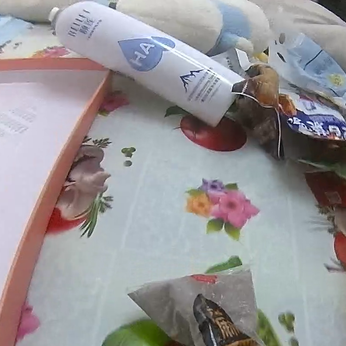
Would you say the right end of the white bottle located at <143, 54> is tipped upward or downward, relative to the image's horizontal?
Down.
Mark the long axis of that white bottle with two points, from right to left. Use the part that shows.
<232, 105> and <50, 13>
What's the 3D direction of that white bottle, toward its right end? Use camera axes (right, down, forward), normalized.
(0.84, 0.54, -0.06)
